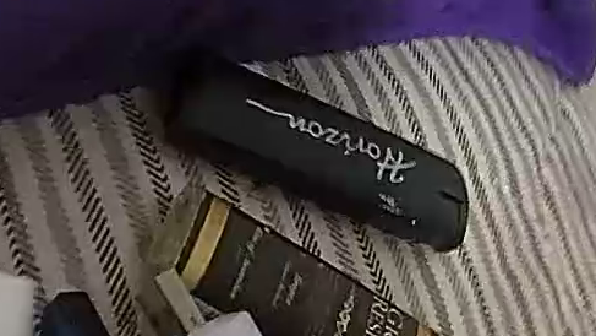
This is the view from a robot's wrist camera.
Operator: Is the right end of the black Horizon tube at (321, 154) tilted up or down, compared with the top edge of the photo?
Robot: Down
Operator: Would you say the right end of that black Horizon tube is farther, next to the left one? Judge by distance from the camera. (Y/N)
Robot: Y
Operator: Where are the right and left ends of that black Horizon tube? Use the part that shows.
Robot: (470, 222) and (168, 89)
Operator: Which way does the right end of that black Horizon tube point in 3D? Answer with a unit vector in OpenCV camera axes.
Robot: x=0.85, y=0.34, z=0.41
